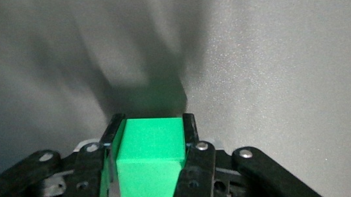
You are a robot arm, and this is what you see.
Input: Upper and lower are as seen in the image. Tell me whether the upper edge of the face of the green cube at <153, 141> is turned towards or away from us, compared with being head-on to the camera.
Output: away
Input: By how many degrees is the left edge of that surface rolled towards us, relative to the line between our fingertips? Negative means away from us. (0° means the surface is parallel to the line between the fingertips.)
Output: -1
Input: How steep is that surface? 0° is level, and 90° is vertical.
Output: 90 degrees
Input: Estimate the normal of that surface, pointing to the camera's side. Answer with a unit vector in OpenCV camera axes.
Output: x=-0.02, y=-0.81, z=-0.58
